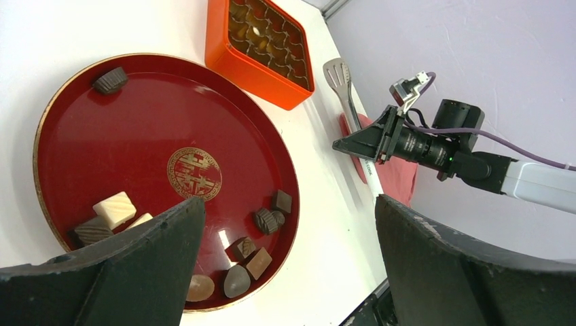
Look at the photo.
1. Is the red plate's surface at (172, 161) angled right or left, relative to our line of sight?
Right.
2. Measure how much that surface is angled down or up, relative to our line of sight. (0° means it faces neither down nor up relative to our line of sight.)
26° up.
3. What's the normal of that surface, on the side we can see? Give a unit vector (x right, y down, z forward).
x=0.68, y=-0.40, z=-0.62
